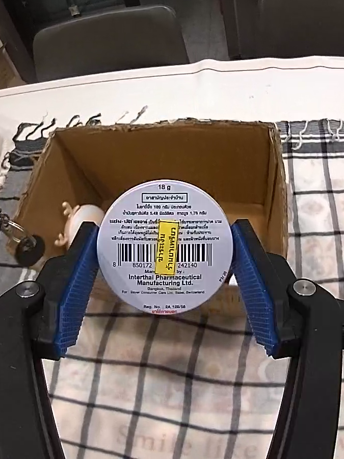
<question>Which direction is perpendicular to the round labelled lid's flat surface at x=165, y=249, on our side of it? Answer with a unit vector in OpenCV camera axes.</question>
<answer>[0.01, 0.06, -1.00]</answer>
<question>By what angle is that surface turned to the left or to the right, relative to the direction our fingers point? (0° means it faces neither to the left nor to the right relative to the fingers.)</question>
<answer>1° left</answer>
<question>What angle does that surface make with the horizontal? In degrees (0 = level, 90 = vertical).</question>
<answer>33°</answer>
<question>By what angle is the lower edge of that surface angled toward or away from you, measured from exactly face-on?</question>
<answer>7° away</answer>
